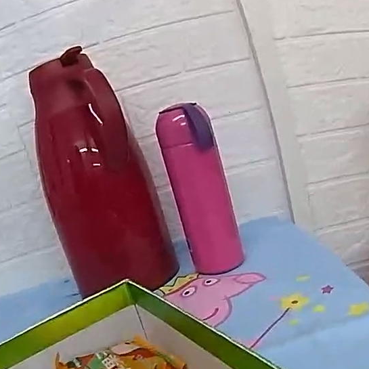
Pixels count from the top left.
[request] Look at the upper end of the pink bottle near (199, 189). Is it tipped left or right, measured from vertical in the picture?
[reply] Left.
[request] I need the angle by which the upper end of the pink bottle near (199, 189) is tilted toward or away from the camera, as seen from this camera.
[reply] 15° toward the camera.
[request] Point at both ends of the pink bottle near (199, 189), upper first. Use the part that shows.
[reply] (174, 106) and (222, 273)
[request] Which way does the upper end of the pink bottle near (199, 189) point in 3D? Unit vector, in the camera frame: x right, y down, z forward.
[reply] [-0.27, -0.93, -0.23]
